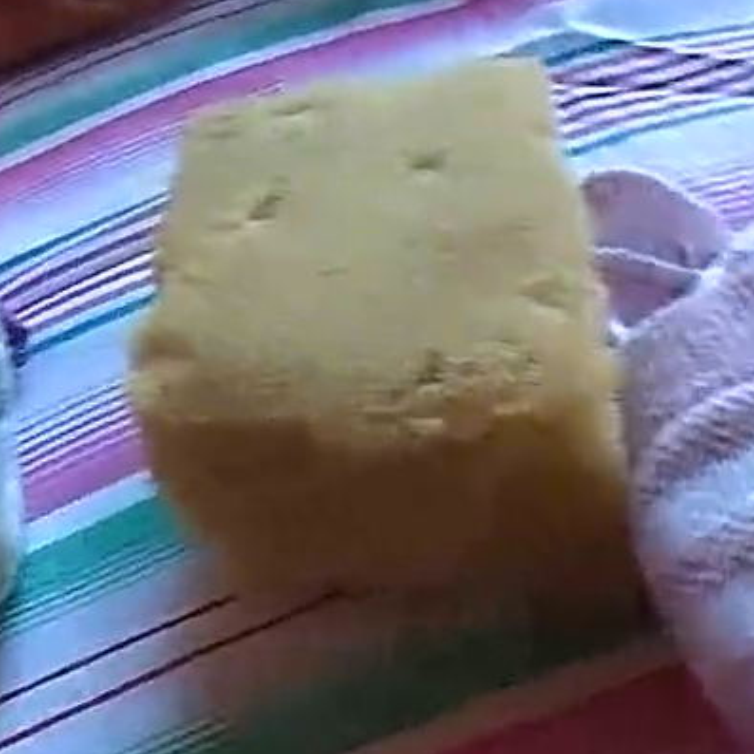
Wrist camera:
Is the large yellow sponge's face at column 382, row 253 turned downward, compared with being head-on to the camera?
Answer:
No.
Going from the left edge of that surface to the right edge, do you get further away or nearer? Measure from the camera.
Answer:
Nearer.
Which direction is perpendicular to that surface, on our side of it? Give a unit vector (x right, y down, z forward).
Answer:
(-0.19, -0.71, -0.68)
